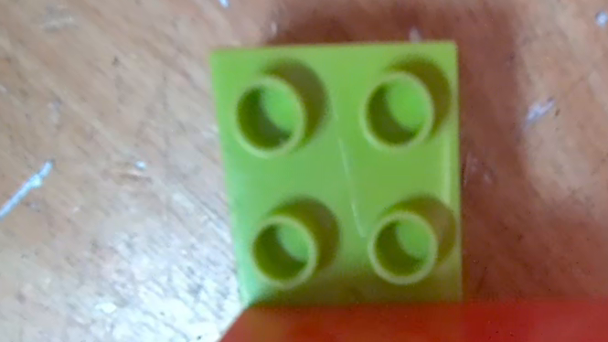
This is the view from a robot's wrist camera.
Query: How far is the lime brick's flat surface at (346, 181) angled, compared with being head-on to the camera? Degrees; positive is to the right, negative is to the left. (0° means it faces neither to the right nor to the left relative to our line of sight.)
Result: -8
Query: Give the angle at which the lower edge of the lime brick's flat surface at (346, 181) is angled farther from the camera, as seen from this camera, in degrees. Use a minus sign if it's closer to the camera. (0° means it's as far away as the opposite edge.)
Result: 6
